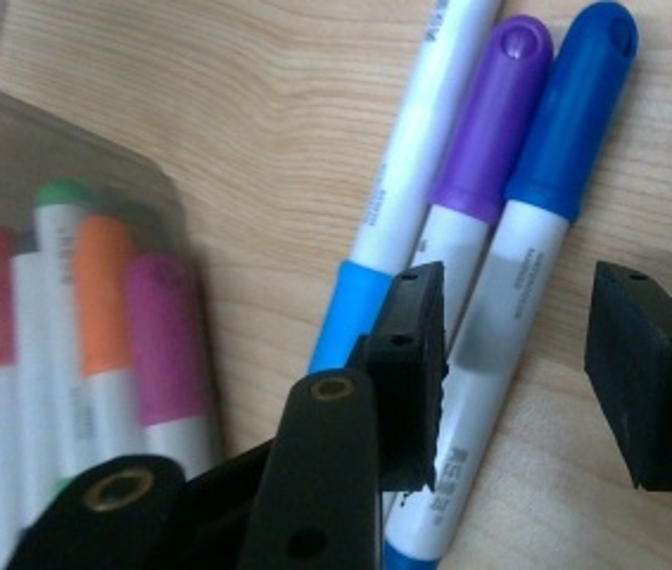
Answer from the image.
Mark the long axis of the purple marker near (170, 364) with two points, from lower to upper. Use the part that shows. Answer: (185, 478) and (156, 254)
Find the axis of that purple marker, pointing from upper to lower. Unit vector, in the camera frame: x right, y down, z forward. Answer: x=0.18, y=0.96, z=-0.21
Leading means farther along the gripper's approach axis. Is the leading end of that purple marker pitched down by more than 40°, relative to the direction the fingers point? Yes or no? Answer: no
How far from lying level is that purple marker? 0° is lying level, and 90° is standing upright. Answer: 0°
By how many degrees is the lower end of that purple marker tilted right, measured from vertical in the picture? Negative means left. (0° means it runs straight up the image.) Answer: 7
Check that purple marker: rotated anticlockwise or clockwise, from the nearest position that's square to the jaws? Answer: anticlockwise
